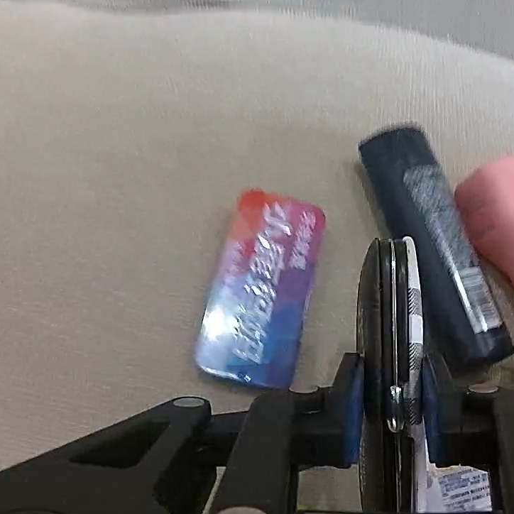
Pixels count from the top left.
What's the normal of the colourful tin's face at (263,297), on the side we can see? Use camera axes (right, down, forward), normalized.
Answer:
x=0.10, y=-0.39, z=-0.92
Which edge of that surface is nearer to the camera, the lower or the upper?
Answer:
the lower edge
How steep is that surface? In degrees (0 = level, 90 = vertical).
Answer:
3°
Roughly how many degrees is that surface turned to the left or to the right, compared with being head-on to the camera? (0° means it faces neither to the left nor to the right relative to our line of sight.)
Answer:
7° to the right
